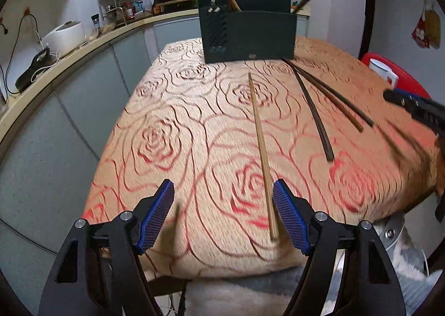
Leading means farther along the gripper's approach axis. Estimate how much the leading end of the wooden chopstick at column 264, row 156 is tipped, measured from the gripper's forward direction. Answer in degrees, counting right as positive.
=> 3
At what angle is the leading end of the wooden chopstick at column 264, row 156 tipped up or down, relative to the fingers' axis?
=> 30° up.
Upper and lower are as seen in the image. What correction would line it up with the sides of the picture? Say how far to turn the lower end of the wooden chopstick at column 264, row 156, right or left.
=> Turn it 9° left.
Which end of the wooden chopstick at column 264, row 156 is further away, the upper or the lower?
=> The upper end.
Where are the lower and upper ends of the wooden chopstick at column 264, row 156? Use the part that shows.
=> column 273, row 240 and column 247, row 73
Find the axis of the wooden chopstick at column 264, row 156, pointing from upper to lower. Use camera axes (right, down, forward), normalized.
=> (-0.03, 0.78, -0.62)
